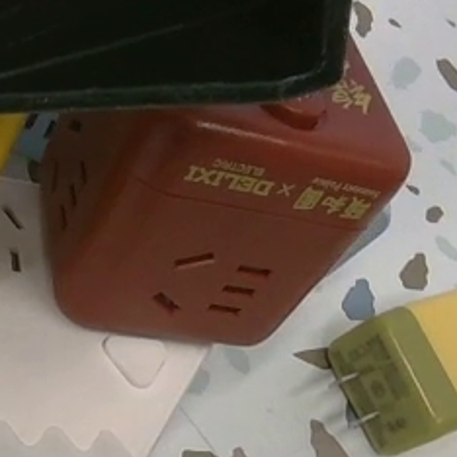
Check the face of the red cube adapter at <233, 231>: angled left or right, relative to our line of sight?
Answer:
right
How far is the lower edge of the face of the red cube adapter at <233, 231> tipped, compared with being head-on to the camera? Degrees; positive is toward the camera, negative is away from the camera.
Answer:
-45
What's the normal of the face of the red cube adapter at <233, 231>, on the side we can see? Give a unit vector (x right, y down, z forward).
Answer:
(0.18, 0.70, -0.69)
